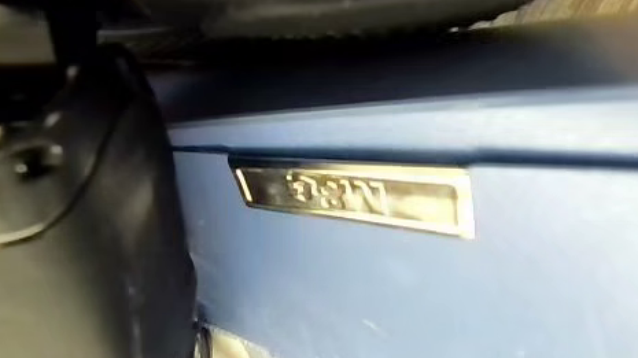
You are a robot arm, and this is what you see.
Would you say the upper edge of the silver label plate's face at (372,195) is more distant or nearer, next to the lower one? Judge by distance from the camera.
nearer
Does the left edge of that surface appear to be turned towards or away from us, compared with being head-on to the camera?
away
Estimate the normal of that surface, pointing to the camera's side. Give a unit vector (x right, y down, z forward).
x=-0.28, y=0.58, z=-0.76
